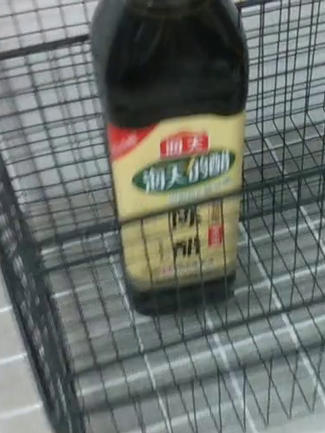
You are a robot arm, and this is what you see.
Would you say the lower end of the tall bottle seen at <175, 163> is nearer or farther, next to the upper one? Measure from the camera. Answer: Farther
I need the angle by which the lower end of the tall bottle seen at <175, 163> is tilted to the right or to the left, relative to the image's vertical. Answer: Right by 3 deg
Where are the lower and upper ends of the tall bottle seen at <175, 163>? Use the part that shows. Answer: <183, 313> and <167, 0>
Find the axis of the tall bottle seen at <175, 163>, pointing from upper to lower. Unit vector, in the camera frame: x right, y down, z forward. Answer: x=0.05, y=0.69, z=0.73
